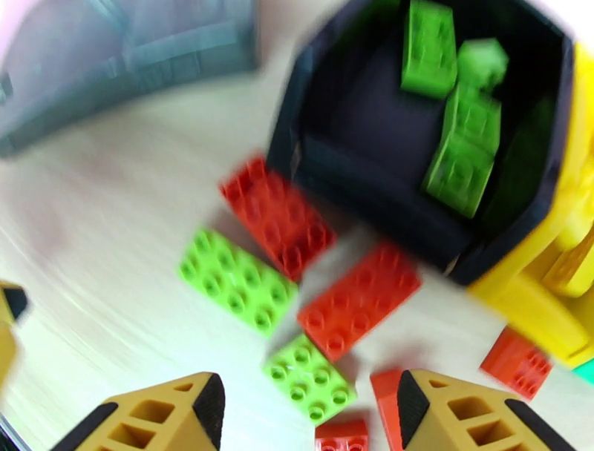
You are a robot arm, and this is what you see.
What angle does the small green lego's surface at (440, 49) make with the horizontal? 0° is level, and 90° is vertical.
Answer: 7°
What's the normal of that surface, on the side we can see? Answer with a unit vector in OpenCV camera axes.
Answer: [-0.17, -0.03, -0.99]
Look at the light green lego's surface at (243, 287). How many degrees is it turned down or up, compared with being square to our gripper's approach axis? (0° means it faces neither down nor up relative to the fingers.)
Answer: 30° up
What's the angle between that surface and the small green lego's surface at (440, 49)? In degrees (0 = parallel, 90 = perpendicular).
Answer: 4°
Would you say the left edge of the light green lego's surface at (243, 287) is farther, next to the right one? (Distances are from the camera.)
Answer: yes
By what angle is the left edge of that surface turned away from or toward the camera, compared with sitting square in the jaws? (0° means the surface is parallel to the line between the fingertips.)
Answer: 4° away from the camera
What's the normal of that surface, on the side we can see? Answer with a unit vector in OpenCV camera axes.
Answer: [-0.10, -0.06, -0.99]
